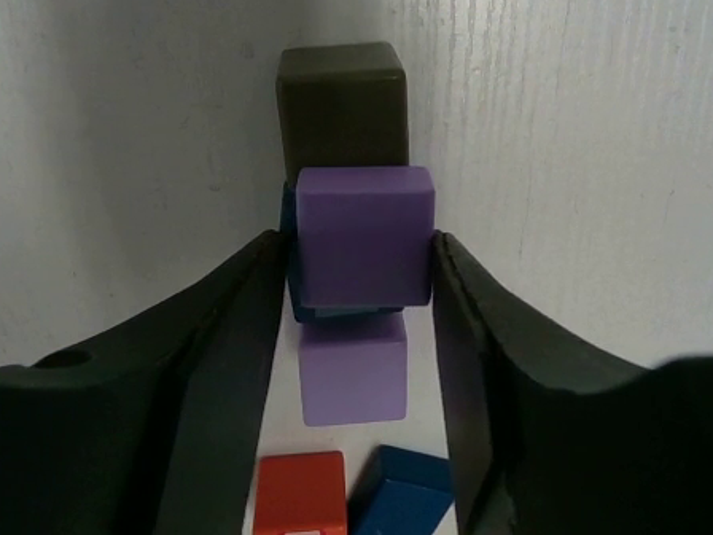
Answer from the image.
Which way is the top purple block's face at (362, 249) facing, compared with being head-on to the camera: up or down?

down

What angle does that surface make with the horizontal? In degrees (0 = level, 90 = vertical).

5°

